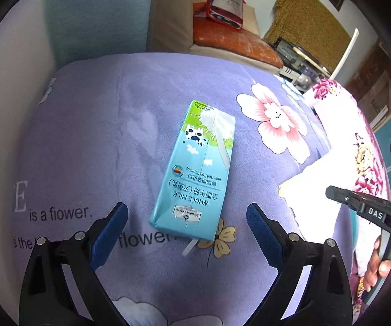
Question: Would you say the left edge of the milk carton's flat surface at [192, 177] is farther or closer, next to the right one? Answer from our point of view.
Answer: closer

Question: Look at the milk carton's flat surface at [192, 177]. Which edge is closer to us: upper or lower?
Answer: lower

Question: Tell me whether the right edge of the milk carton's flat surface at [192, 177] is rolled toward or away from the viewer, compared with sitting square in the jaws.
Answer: away

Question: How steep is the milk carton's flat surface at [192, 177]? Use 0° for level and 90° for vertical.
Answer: 3°

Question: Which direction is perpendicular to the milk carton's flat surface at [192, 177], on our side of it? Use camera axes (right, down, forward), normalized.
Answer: [0.27, -0.36, -0.89]

